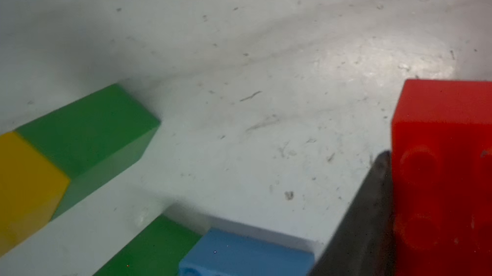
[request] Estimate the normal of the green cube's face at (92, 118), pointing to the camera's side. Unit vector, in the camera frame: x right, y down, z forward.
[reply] (0.32, -0.40, -0.86)
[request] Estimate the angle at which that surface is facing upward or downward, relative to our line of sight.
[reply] up by 27°
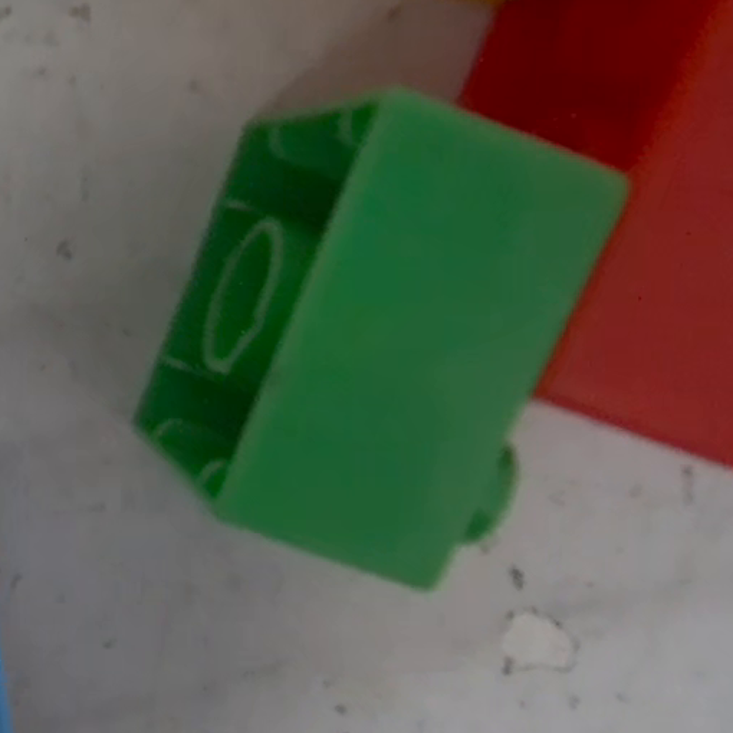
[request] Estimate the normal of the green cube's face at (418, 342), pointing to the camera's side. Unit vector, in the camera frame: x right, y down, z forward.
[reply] (0.37, 0.16, -0.91)
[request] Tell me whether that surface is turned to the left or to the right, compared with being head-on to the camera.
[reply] right
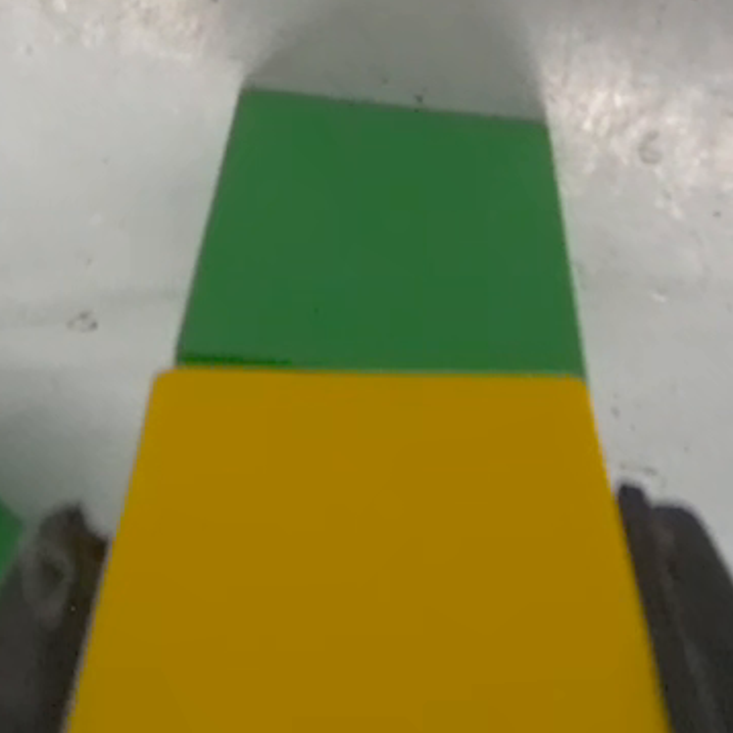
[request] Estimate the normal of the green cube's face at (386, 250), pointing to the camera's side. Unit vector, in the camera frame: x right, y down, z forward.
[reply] (0.11, -0.69, -0.71)
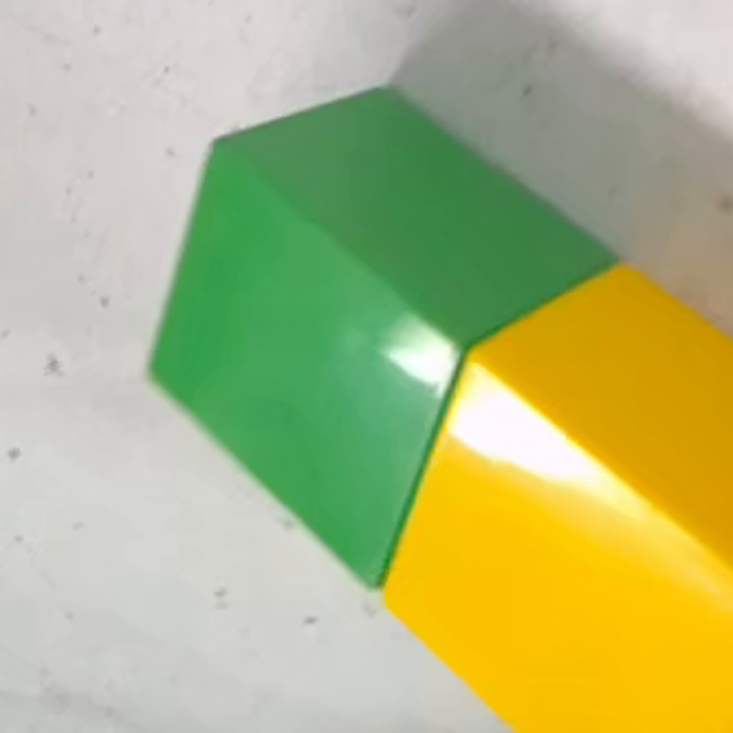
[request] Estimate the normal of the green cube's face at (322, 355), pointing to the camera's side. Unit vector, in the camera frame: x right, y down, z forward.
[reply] (-0.64, 0.28, -0.72)
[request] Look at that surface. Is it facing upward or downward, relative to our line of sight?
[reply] down
